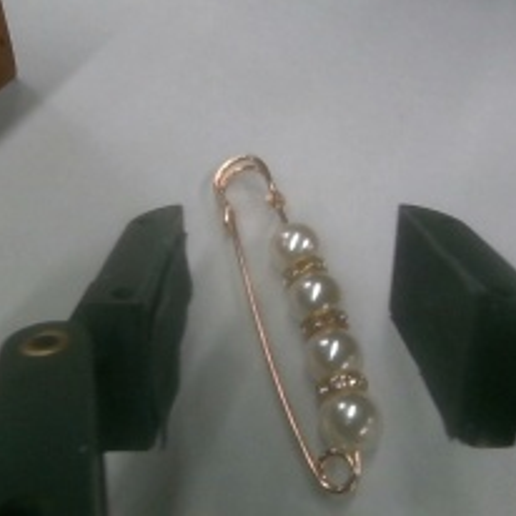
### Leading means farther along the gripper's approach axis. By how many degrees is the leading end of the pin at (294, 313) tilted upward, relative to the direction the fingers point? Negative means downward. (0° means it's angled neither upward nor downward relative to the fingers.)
36

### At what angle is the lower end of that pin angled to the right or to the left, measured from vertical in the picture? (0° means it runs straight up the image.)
19° to the right

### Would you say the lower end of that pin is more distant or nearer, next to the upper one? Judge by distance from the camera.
nearer

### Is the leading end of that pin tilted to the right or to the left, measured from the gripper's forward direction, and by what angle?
18° to the left

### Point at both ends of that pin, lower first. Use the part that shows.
(356, 489) and (239, 156)

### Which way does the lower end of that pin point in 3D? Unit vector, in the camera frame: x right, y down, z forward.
[0.27, 0.82, -0.50]

